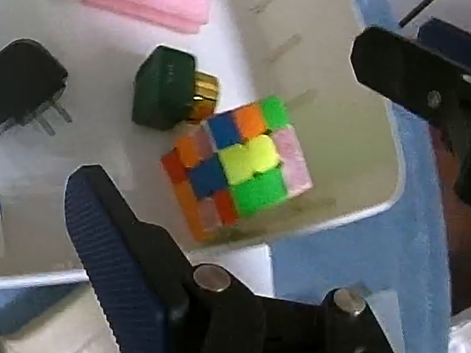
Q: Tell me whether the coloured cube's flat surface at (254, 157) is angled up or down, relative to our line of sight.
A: up
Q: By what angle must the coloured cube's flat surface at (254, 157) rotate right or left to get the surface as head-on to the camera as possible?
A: turn it 36° left
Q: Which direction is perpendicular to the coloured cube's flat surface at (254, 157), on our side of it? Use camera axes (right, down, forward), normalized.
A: x=0.54, y=-0.24, z=-0.81
